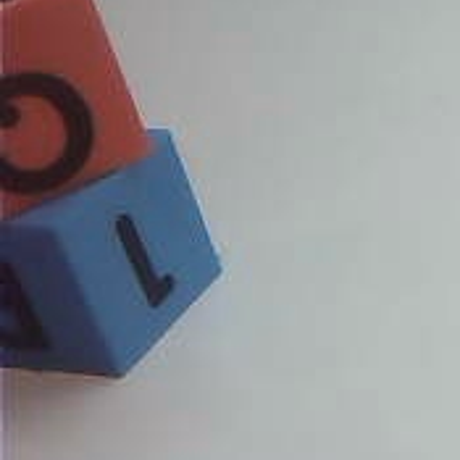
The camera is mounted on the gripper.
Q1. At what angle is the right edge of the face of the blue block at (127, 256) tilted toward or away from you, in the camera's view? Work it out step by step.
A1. Normal (right, down, forward): (0.82, 0.05, -0.57)
Result: 51° away from me

